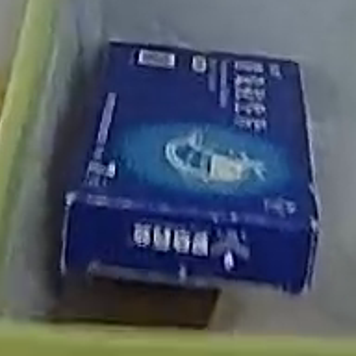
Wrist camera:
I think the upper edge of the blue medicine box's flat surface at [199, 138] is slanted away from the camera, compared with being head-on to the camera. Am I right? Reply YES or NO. YES
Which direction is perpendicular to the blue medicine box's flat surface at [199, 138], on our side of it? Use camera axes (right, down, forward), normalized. (0.10, -0.87, -0.48)
